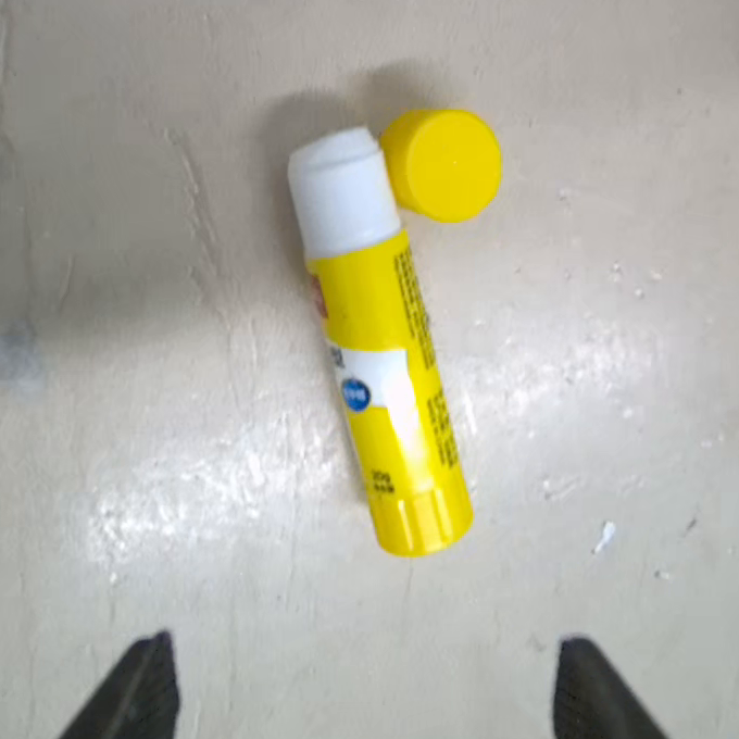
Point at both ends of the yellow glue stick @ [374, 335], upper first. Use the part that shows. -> [320, 138] and [434, 552]
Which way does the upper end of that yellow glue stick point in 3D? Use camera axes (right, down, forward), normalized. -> (-0.28, -0.90, -0.34)
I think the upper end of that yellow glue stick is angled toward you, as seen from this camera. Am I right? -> yep
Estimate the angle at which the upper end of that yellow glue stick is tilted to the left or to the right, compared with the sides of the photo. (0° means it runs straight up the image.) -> 15 deg left
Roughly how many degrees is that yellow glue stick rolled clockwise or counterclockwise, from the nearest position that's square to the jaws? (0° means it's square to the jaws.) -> 17 deg CCW
